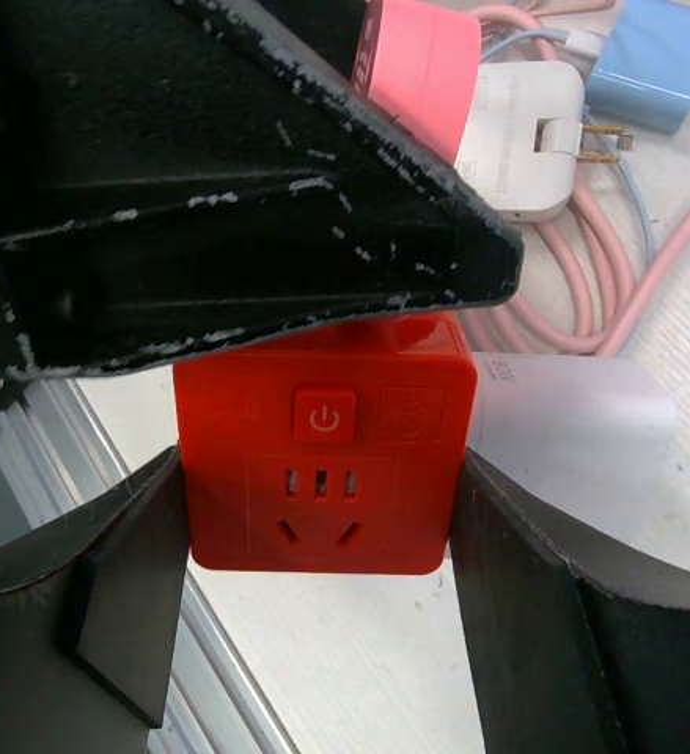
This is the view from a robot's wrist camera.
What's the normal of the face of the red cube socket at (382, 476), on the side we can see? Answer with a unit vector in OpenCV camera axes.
[0.04, 0.50, -0.87]
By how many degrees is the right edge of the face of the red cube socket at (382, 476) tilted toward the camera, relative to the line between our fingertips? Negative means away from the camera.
-1
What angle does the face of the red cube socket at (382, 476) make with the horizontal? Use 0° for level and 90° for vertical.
39°
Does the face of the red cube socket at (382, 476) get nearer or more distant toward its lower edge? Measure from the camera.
More distant
